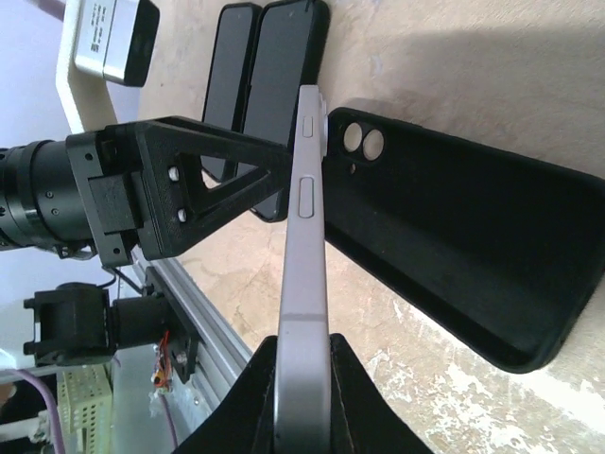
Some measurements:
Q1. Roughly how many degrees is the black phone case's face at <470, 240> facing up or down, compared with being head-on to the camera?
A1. down by 2°

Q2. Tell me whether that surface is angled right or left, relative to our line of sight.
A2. left

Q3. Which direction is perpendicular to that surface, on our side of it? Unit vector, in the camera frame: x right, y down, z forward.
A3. (-0.81, 0.00, -0.59)

